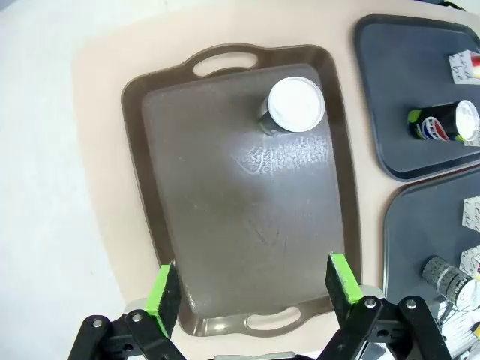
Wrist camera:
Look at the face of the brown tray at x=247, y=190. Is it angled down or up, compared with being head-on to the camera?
Down
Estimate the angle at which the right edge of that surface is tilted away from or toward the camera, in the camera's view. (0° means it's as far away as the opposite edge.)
Away from the camera by 3°
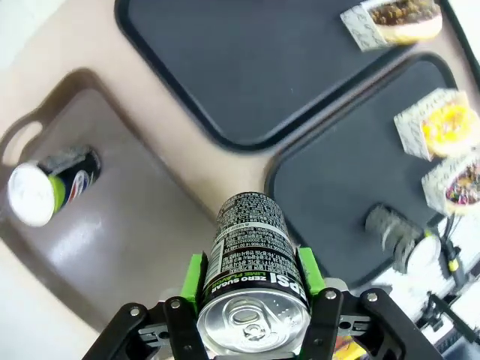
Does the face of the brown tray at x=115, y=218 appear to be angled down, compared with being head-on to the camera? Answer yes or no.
Yes
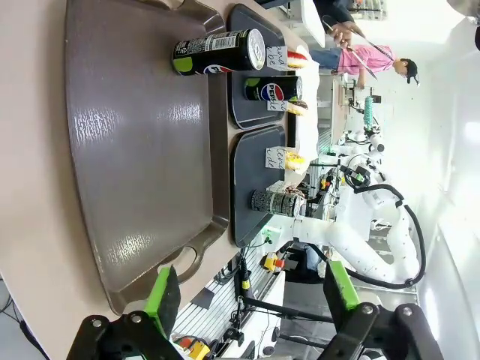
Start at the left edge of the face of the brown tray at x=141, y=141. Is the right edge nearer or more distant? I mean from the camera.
More distant
